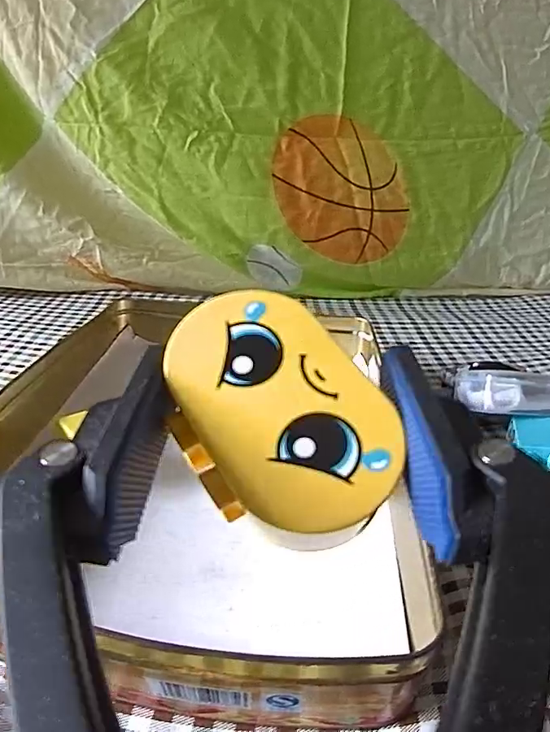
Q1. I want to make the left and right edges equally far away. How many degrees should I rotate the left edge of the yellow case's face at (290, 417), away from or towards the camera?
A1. Turn it towards the camera by 1°.

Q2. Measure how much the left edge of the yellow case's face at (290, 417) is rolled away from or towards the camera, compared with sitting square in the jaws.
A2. Away by 3°.

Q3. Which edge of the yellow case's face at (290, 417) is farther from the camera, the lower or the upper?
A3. Upper.

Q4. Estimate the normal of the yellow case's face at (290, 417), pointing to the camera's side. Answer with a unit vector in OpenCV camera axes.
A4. (-0.05, -0.45, -0.89)

